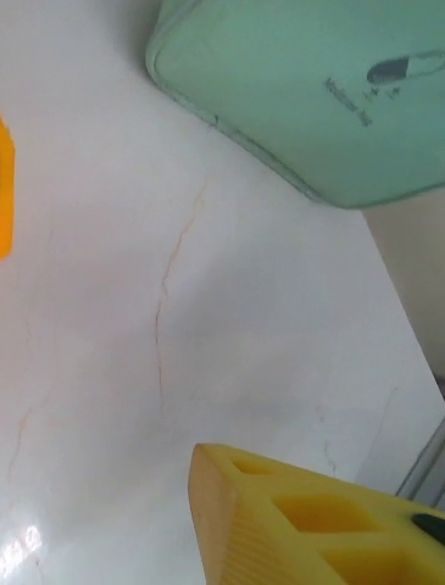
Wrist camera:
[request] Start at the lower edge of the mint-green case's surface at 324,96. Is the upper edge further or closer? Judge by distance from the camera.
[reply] closer
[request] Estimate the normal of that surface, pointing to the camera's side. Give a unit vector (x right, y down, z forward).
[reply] x=-0.12, y=0.91, z=-0.40
